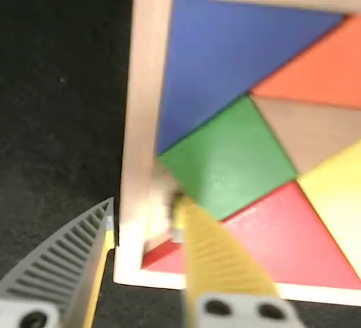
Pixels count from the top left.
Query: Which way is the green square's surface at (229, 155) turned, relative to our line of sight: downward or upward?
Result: Down.
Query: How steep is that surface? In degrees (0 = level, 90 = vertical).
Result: 2°.
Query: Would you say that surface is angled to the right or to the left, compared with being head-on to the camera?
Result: Right.
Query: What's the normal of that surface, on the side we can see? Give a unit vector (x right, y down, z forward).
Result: (0.08, 0.44, -0.89)
